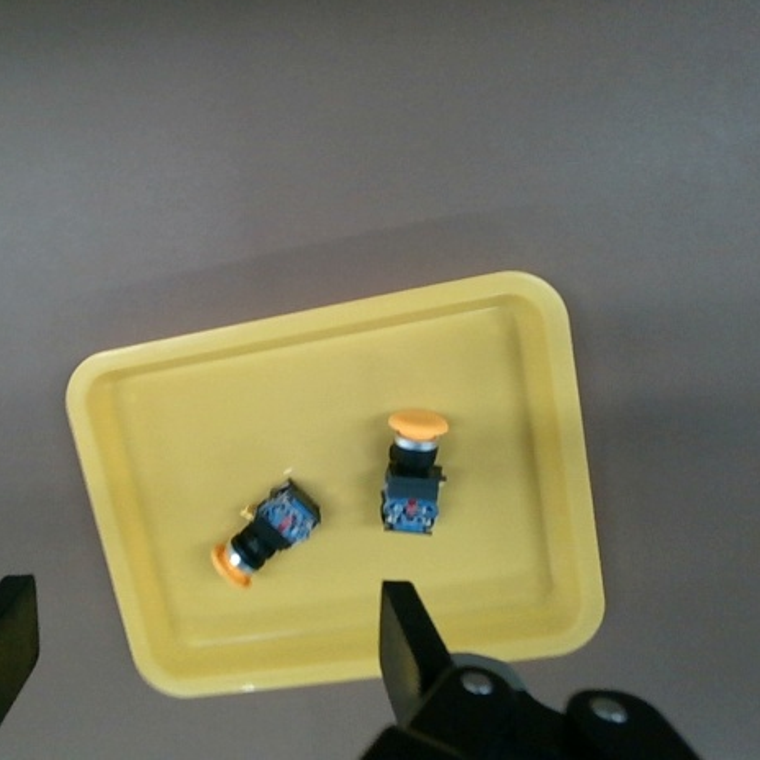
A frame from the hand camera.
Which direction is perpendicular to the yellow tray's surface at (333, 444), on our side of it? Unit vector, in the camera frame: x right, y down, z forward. [0.07, 0.19, -0.98]
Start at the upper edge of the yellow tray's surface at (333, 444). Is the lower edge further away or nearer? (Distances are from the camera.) further away
